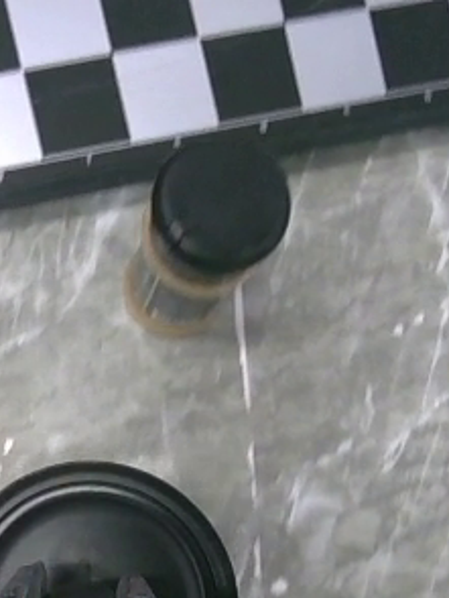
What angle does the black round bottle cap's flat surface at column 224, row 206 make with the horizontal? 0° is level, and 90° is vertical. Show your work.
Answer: Normal (right, down, forward): x=0.21, y=-0.25, z=-0.95
Up: x=0.22, y=-0.23, z=-0.95
Result: 1°
